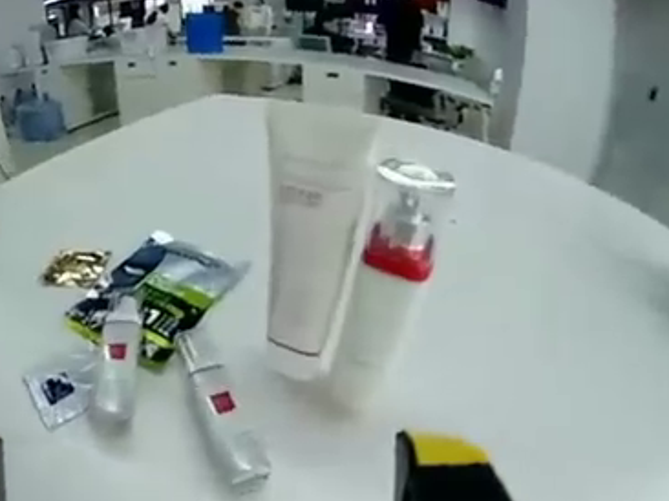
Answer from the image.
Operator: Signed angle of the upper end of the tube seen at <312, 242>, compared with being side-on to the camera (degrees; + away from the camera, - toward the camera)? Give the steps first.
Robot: Ends: upper <322, 105>; lower <291, 378>
Axis, lower to upper (right, down, forward): [0.14, -0.86, -0.48]
Result: -32
